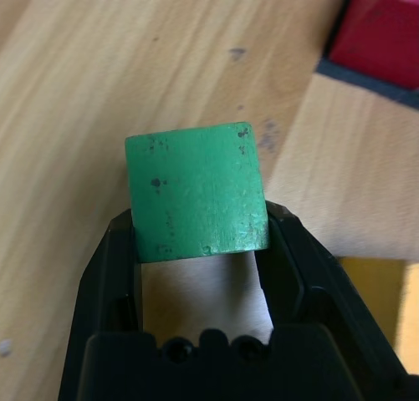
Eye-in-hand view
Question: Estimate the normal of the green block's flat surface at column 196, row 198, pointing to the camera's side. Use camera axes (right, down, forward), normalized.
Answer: (0.11, -0.14, -0.98)

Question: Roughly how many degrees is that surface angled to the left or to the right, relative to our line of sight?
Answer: To the right by 4°.

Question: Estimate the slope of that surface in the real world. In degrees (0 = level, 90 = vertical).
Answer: 4°.

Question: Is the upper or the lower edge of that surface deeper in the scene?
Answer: The upper edge.

